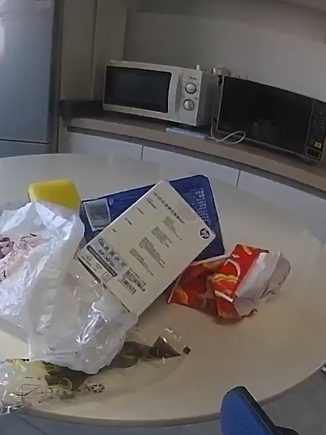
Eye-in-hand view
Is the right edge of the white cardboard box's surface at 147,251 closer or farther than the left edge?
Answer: farther
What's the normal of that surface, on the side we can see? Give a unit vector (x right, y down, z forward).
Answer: x=0.33, y=-0.36, z=-0.87
